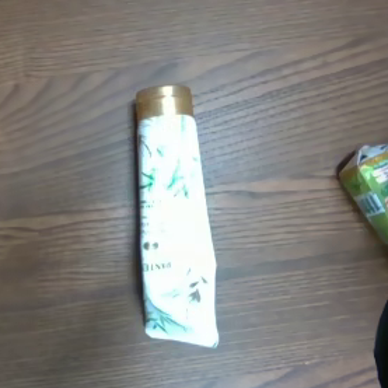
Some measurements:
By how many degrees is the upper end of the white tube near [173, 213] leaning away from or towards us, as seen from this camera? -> away from us by 2 deg
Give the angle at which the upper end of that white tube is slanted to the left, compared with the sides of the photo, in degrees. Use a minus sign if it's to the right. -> 5
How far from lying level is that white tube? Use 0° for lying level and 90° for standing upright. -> 1 deg
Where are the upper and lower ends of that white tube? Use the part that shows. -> [162, 87] and [185, 348]
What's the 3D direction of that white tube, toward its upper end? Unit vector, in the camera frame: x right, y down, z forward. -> (-0.09, -0.99, 0.07)
